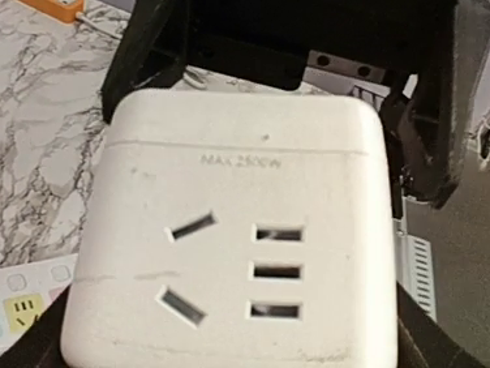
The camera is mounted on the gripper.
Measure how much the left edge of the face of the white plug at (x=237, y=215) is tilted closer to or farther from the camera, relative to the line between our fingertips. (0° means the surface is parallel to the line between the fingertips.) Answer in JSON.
{"direction": "farther", "degrees": 3}
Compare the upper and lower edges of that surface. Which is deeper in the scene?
upper
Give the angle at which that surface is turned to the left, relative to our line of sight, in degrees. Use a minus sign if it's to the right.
3
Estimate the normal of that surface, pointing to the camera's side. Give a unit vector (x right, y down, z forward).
[-0.03, -0.40, -0.91]
